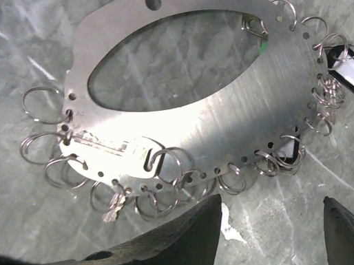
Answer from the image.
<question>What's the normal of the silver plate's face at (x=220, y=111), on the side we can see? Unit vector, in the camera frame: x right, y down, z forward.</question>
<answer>x=-0.22, y=-0.01, z=-0.98</answer>
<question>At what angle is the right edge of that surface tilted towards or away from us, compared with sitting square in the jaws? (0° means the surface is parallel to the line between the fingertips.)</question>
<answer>7 degrees away from us</answer>
